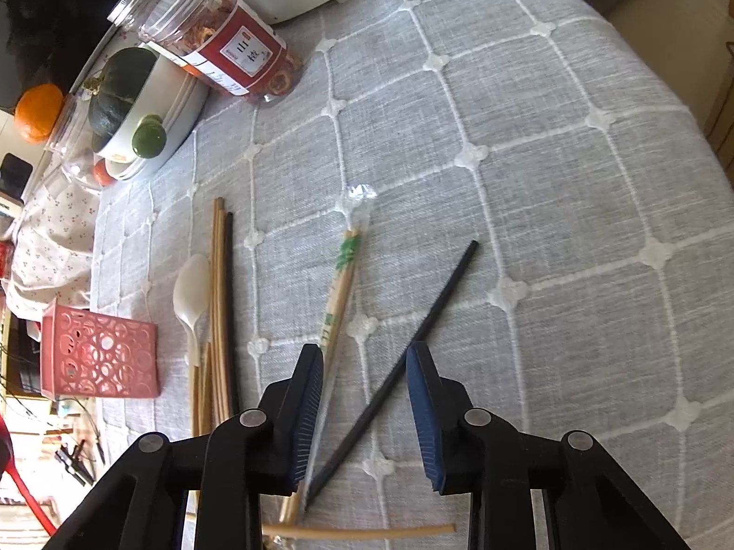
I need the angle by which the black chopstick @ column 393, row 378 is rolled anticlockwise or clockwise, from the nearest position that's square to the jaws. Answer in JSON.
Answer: {"direction": "clockwise", "degrees": 31}
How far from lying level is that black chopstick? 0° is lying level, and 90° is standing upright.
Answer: 1°
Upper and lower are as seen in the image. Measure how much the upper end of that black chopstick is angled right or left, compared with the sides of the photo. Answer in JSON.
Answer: {"direction": "right", "degrees": 34}
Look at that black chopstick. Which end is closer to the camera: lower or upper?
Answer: The upper end
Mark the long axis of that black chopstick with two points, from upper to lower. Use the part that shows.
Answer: column 476, row 241 and column 300, row 506
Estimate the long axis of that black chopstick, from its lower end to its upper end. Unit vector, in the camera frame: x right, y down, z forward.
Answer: [0.50, -0.86, -0.07]
